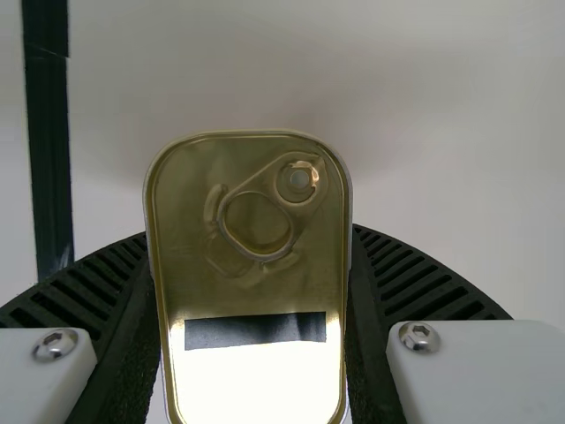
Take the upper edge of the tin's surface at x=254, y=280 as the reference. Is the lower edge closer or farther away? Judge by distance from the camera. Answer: farther away
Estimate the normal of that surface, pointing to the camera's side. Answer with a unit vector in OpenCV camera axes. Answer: [0.06, 0.11, -0.99]
